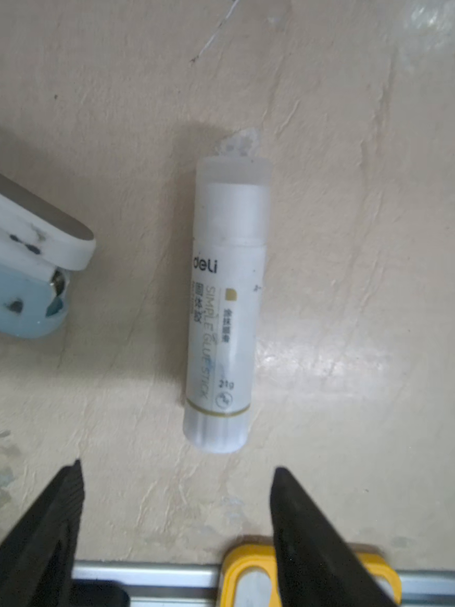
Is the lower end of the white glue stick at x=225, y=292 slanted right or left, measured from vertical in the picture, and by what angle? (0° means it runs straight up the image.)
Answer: Left by 3 degrees
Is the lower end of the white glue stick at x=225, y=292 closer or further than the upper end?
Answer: Further
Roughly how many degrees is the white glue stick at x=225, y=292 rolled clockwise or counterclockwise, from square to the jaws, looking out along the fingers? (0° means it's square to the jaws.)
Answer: Clockwise by 1 degree
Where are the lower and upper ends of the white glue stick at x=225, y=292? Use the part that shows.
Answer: x=217, y=453 and x=232, y=131
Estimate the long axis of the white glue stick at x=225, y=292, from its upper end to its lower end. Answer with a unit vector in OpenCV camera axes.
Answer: x=-0.05, y=0.97, z=0.25
